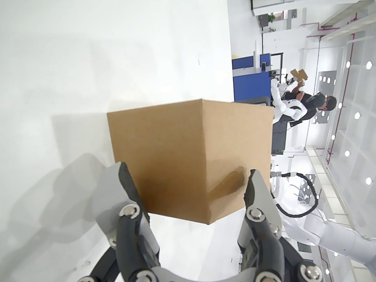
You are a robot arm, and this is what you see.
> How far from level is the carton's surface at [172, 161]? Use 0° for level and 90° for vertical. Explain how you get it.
Normal (right, down, forward): [-0.47, 0.13, -0.88]
Up: [0.90, -0.04, -0.44]
Result: 88°
